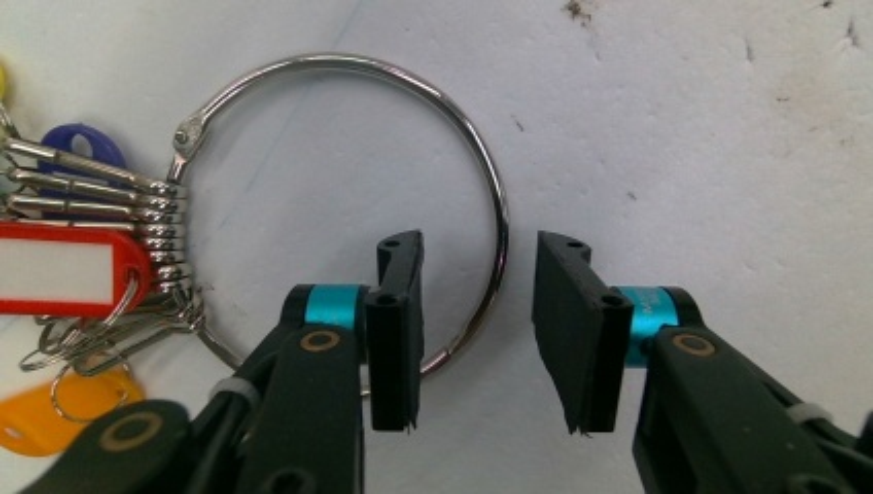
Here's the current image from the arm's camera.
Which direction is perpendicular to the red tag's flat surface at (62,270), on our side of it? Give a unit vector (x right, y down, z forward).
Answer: (0.13, 0.19, -0.97)
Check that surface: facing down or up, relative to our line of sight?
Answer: Down
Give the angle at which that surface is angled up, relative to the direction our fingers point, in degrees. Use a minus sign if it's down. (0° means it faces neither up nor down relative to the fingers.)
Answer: 6
